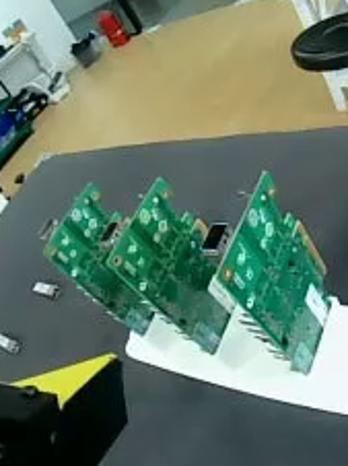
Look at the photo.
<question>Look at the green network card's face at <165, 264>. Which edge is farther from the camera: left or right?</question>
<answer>the right edge</answer>
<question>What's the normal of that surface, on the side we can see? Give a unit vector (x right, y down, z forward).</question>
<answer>x=0.69, y=0.06, z=-0.72</answer>
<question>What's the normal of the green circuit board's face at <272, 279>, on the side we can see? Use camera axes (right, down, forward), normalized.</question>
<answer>x=0.70, y=0.08, z=-0.71</answer>
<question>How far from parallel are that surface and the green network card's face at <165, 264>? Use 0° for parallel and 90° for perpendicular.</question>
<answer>2°</answer>
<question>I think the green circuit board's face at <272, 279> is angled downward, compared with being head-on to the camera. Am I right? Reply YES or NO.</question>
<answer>YES</answer>
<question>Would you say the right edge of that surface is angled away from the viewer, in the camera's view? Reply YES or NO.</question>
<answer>YES</answer>
